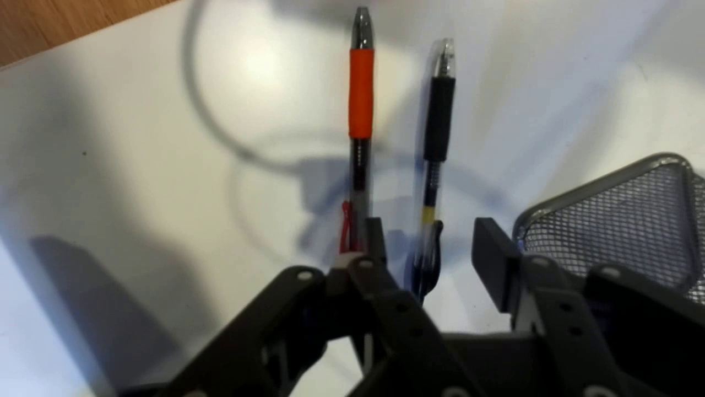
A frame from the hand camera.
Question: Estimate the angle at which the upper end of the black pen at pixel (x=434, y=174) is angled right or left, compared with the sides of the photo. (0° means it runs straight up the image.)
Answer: right by 5 degrees

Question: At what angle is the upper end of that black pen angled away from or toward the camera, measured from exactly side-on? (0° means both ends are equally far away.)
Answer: toward by 22 degrees

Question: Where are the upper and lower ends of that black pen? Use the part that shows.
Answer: (x=445, y=38) and (x=423, y=302)

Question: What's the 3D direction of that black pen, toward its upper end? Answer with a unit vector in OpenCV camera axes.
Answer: x=0.00, y=-0.91, z=-0.41

